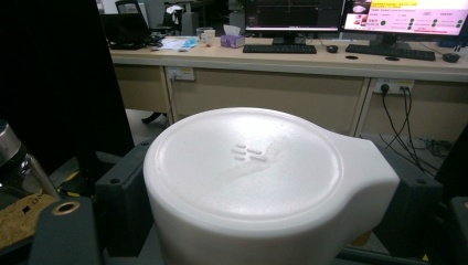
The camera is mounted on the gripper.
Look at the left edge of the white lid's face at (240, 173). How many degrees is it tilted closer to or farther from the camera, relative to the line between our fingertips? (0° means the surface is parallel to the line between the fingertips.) 0°
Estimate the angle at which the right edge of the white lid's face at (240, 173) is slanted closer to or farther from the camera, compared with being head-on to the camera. 1° farther
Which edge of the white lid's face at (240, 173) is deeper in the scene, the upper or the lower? upper
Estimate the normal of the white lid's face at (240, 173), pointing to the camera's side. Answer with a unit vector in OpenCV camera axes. [0.00, -0.82, -0.57]
